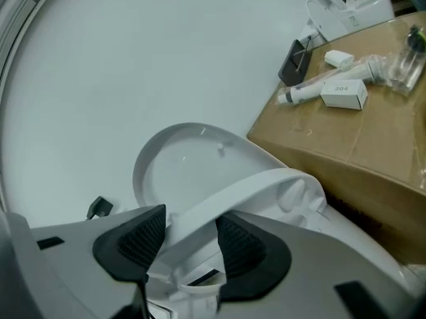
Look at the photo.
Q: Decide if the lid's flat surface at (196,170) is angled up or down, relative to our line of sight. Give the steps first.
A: Normal (right, down, forward): [0.10, 0.18, -0.98]
Result: Down.
